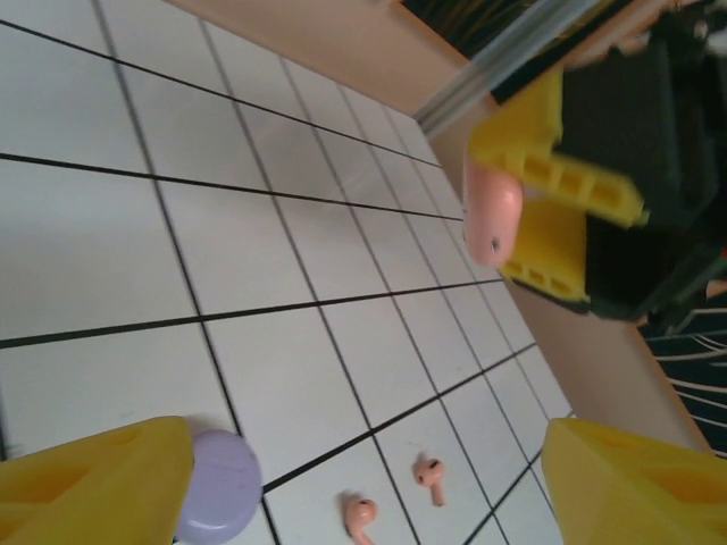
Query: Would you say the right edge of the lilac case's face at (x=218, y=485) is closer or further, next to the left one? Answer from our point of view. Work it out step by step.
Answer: Normal (right, down, forward): (0.68, -0.47, -0.56)
Result: Further
